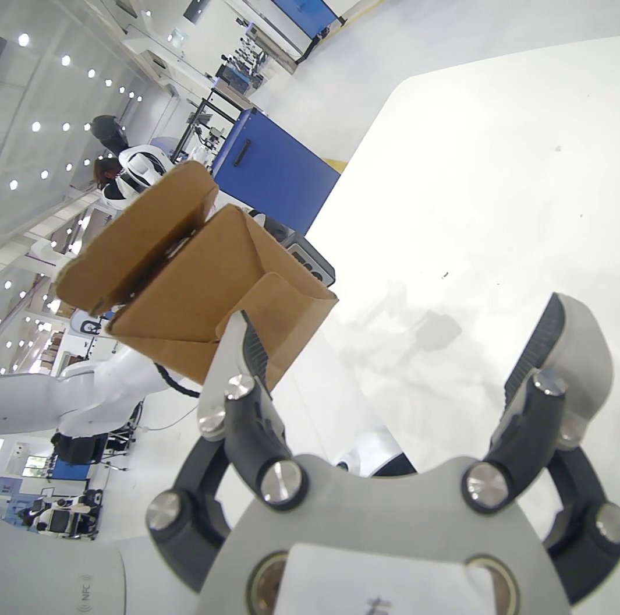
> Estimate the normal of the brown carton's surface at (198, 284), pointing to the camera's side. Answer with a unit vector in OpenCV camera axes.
x=0.47, y=0.23, z=-0.85
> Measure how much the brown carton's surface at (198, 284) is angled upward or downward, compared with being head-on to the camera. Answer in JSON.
{"direction": "down", "degrees": 10}
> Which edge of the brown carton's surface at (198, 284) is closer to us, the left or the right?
the left edge
